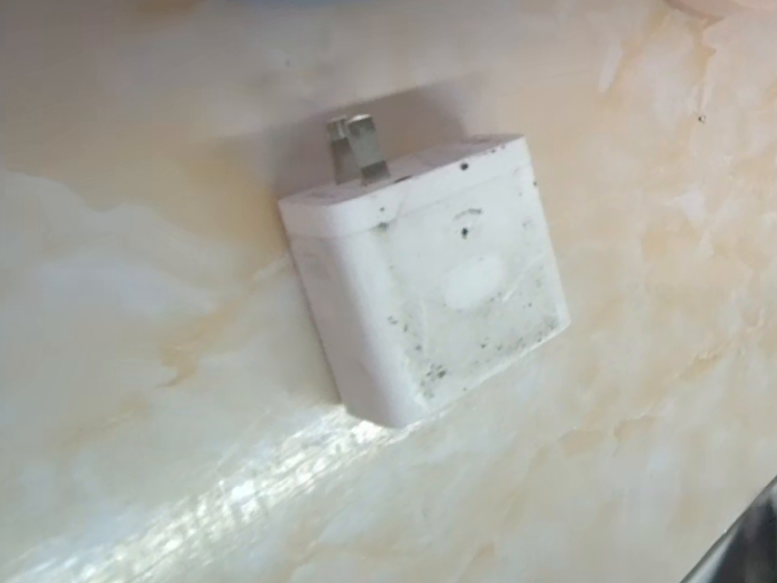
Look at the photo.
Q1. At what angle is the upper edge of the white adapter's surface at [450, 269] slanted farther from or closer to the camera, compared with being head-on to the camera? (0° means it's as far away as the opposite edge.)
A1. 7 deg closer

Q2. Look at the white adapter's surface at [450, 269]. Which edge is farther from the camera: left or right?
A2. right

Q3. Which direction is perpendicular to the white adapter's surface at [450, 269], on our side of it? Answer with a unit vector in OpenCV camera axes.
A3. (0.45, 0.13, -0.88)

